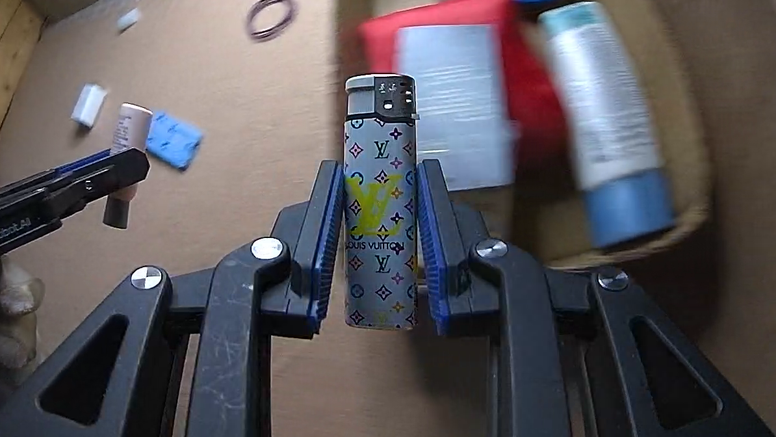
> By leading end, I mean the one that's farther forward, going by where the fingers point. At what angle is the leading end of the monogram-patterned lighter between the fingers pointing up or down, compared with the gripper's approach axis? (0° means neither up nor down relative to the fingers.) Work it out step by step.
Ends: upper column 379, row 74; lower column 382, row 330
Axis, lower to upper (right, down, forward): (-0.01, -1.00, -0.07)
Fingers: (-0.02, -0.59, 0.81)
Result: 58 degrees up
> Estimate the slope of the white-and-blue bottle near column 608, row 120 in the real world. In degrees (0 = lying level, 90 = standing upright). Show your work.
Ends: upper column 571, row 1; lower column 631, row 241
Axis, lower to upper (right, down, forward): (0.00, -0.98, 0.20)
Up: (-0.33, -0.19, -0.93)
Result: 0 degrees
